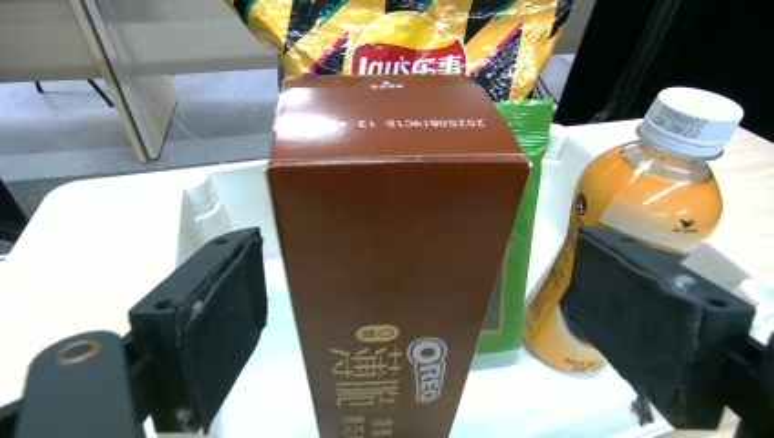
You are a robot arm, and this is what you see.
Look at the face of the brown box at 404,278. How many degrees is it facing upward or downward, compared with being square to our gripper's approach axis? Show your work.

Normal (right, down, forward): x=0.07, y=0.63, z=-0.78
Fingers: x=0.00, y=-0.30, z=0.95
Result: down by 21°

